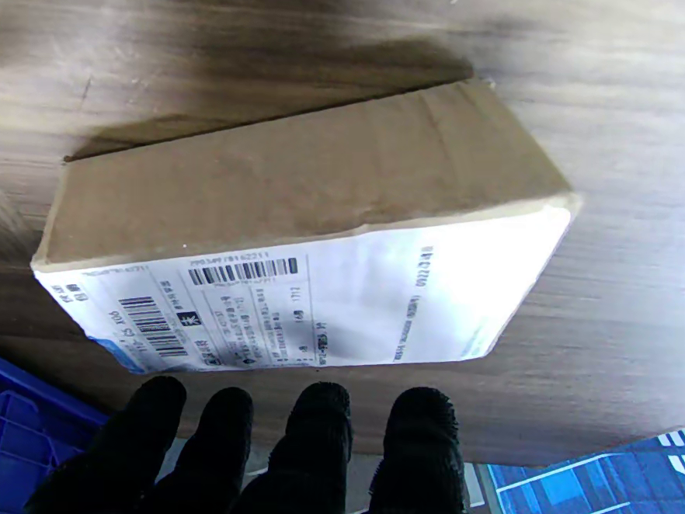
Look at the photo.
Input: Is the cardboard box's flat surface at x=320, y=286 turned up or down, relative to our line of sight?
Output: down
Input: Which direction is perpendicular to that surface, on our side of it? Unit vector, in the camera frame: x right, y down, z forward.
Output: [0.14, 0.78, -0.61]
